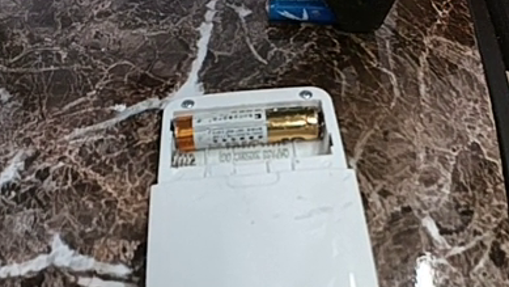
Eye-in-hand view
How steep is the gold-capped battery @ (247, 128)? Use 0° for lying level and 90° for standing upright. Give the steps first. Ends: right (320, 122); left (173, 136)
Axis, left to right (right, down, forward): x=1.00, y=-0.10, z=0.02
Up: x=-0.05, y=-0.63, z=-0.77
Result: 0°.
